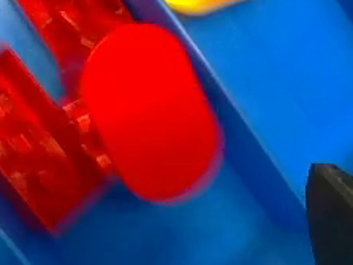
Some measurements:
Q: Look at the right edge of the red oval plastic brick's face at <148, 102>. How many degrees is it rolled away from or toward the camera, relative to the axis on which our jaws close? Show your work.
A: Normal (right, down, forward): (0.18, 0.18, -0.97)
Line between the fingertips: (1.00, 0.00, 0.03)
Result: Away from the camera by 9 degrees
